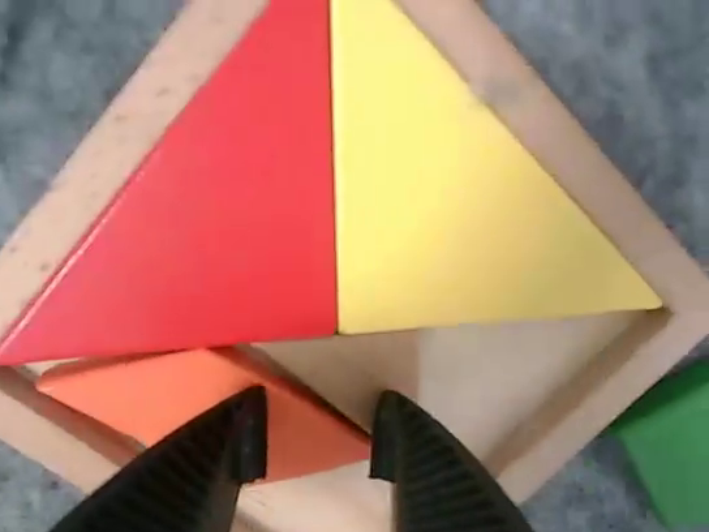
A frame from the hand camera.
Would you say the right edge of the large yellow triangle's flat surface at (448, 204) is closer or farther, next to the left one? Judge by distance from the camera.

farther

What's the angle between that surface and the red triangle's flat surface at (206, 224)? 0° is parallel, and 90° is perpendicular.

2 degrees

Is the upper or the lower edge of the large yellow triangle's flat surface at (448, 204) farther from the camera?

lower

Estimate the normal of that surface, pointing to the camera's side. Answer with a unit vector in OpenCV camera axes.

(0.13, 0.31, -0.94)

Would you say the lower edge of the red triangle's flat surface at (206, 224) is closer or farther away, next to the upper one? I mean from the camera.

farther away

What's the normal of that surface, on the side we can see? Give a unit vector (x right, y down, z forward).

(0.17, 0.29, -0.94)

